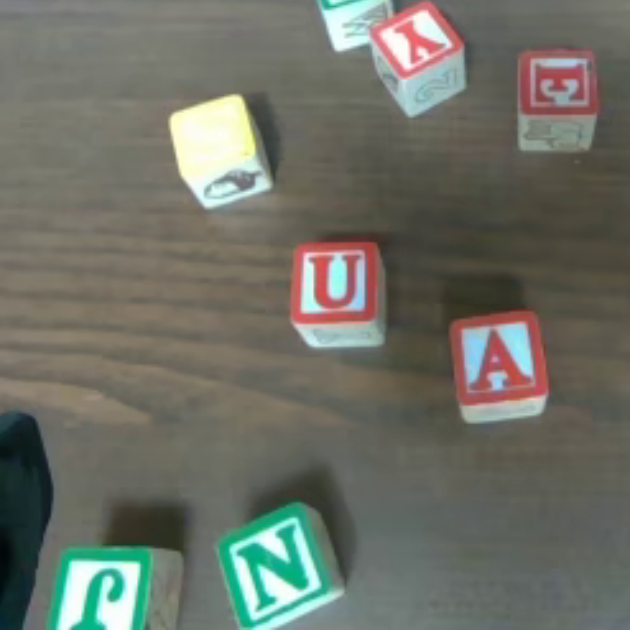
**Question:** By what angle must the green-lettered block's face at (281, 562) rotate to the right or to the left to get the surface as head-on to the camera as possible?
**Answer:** turn it to the right by 12°

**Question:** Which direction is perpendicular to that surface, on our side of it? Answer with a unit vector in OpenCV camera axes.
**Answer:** x=-0.18, y=-0.30, z=-0.94

